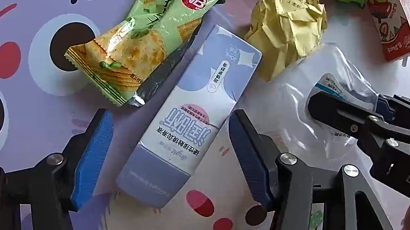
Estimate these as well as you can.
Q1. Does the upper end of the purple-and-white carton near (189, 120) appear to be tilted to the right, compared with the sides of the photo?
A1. yes

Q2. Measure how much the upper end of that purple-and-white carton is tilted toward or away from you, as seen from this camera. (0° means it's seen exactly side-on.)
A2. 5° away

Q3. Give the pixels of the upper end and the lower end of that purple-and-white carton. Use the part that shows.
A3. (238, 36) and (135, 199)

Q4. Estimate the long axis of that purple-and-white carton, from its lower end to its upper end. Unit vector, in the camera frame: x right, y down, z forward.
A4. x=0.51, y=-0.85, z=0.12

